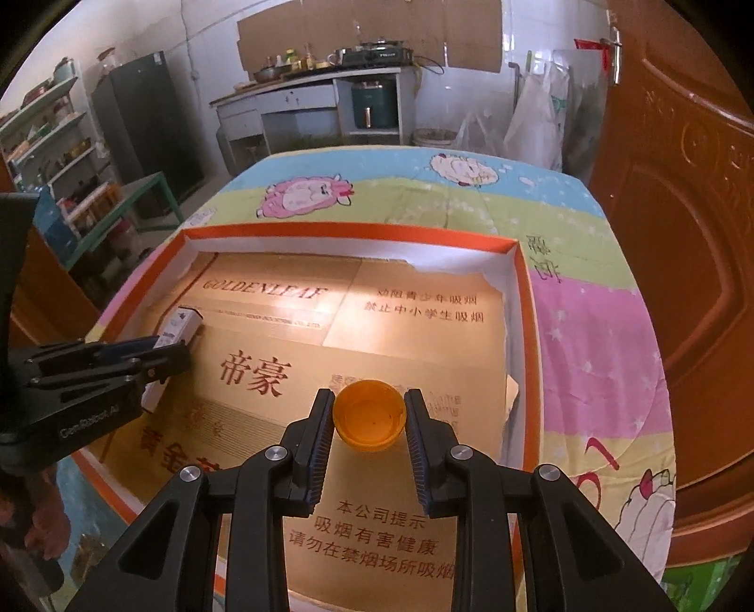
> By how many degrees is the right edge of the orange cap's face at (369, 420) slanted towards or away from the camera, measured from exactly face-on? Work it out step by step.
Normal (right, down, forward): (-0.01, -0.37, -0.93)
Result: 2 degrees towards the camera
